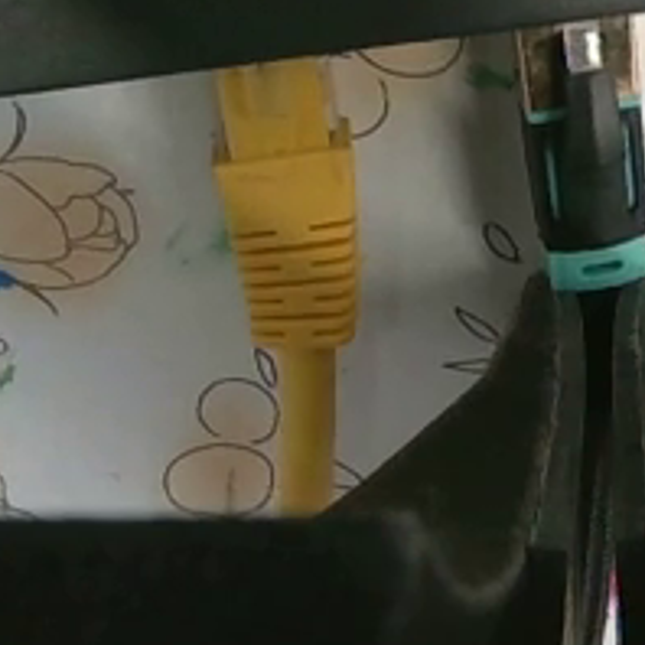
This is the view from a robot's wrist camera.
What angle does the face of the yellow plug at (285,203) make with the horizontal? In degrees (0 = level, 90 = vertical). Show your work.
Normal (right, down, forward): [0.01, 0.55, -0.84]
Up: [0.01, 0.51, -0.86]
Result: 3 degrees
